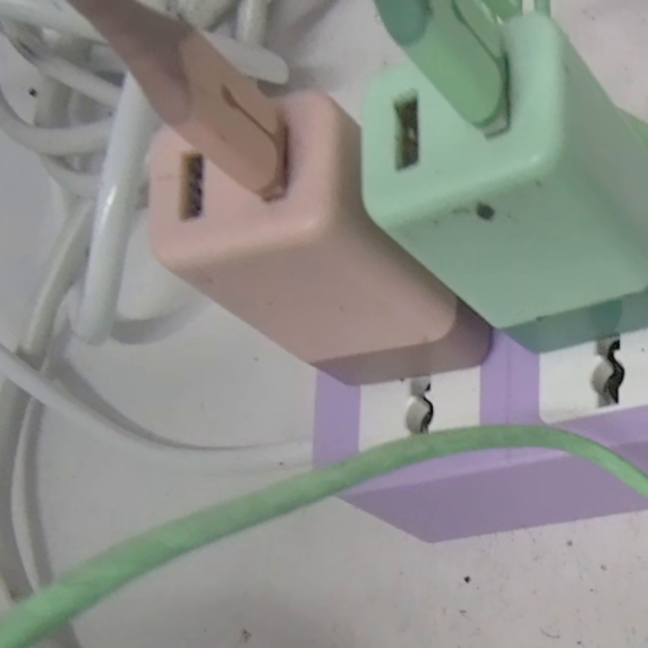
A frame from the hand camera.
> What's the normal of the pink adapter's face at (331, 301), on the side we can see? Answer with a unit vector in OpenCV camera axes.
[-0.10, 0.87, -0.47]
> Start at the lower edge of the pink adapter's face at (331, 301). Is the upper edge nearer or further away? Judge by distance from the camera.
nearer
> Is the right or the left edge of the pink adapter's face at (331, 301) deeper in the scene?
left
